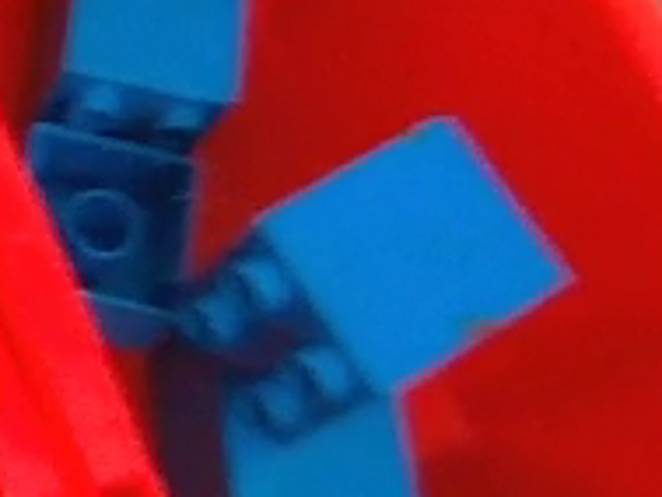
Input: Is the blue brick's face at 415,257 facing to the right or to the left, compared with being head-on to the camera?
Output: To the right.
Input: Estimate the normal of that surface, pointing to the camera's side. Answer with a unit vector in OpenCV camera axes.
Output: [0.48, -0.35, -0.80]
